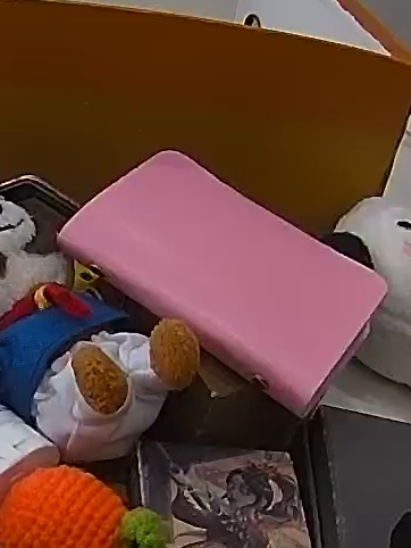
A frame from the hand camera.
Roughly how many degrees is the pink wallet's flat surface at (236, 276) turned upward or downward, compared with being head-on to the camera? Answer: 47 degrees up
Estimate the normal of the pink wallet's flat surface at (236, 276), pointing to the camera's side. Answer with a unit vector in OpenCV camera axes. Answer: x=0.20, y=-0.71, z=-0.67
